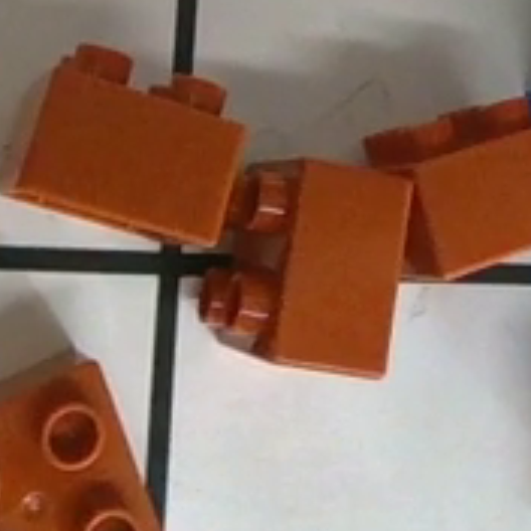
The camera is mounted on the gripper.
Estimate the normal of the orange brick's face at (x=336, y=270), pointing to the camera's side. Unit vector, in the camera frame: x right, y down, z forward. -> [0.27, 0.04, -0.96]
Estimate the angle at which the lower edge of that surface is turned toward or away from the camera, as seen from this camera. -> Away from the camera by 2°.
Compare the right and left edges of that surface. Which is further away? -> The right edge.
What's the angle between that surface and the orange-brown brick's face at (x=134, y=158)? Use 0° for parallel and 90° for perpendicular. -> 3°.
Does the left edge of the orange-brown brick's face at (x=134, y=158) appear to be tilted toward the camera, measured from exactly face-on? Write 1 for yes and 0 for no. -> 1
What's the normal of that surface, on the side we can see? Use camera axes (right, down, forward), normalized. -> [0.31, 0.00, -0.95]
